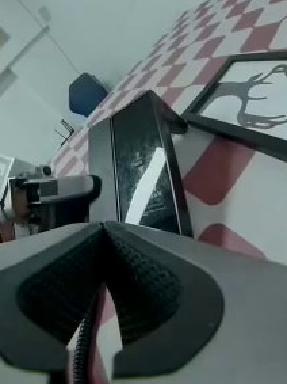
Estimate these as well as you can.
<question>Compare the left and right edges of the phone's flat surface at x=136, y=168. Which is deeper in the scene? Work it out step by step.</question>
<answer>Normal (right, down, forward): [-0.58, -0.13, -0.80]
Result: The left edge.</answer>
